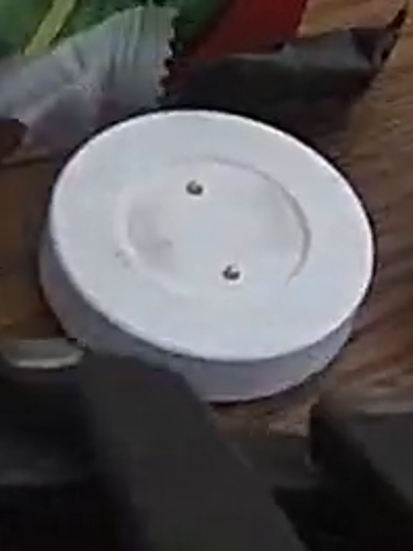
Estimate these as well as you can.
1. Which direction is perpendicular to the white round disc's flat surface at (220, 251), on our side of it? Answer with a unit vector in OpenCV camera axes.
[0.19, -0.58, -0.80]
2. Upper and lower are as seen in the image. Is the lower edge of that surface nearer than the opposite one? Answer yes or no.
yes
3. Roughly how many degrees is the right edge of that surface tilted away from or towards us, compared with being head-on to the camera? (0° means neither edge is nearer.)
away by 14°
